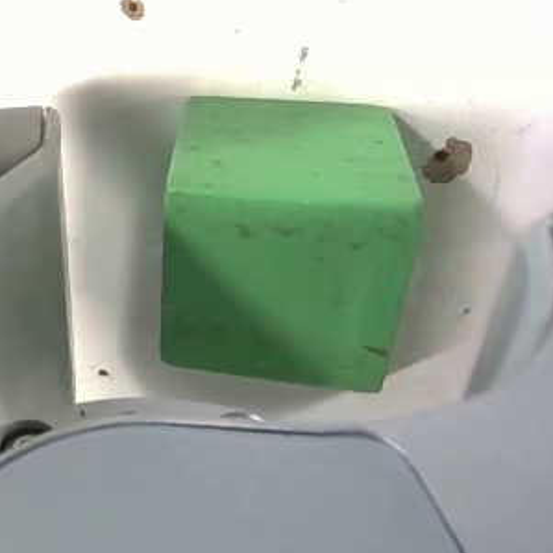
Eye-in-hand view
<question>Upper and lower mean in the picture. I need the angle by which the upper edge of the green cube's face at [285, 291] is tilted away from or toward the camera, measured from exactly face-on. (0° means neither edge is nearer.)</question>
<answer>toward by 36°</answer>
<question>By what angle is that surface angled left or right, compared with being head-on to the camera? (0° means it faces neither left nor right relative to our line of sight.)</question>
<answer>0°</answer>
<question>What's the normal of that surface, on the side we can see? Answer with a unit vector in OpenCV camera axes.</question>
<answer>(0.00, 0.58, -0.82)</answer>
